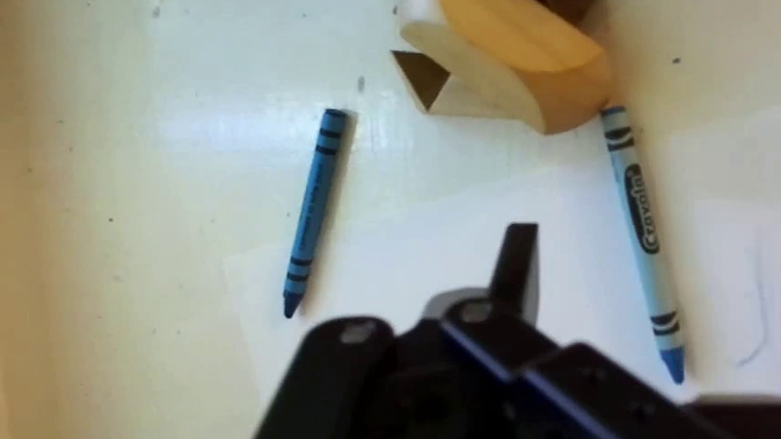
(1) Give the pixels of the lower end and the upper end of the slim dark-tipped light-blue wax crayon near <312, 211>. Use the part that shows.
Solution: <288, 317> and <336, 109>
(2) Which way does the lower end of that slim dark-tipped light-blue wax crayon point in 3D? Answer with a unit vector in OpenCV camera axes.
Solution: x=-0.22, y=0.93, z=0.30
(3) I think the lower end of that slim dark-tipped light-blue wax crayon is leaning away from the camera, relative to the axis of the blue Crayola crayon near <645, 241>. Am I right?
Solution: Yep.
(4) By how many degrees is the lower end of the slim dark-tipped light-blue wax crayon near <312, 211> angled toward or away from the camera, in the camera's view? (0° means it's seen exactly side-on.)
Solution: 18° away.
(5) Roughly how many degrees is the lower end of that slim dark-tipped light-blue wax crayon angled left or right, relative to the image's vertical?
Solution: 13° left.
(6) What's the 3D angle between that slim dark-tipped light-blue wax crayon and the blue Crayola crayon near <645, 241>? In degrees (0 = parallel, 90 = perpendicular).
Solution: 32°.
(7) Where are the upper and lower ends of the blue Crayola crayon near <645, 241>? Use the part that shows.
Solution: <612, 106> and <679, 382>
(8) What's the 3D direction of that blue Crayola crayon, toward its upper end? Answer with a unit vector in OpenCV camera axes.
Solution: x=-0.24, y=-0.97, z=0.00
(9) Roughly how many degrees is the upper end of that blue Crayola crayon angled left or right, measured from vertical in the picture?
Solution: 14° left.
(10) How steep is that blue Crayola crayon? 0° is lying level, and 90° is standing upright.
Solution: 0°.
